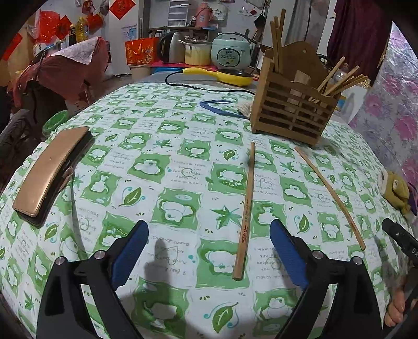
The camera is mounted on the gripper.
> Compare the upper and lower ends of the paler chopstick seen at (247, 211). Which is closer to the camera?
Lower.
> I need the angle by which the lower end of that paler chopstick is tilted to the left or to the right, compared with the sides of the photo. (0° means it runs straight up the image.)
Left by 7 degrees.
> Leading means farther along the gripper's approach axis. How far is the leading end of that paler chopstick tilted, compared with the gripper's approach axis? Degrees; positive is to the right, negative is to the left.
16
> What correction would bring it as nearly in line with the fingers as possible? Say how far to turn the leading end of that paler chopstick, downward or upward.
Turn it down by 29 degrees.
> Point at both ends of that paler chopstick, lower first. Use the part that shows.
(236, 280) and (252, 142)
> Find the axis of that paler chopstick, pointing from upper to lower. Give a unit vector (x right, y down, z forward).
x=-0.24, y=0.65, z=-0.72
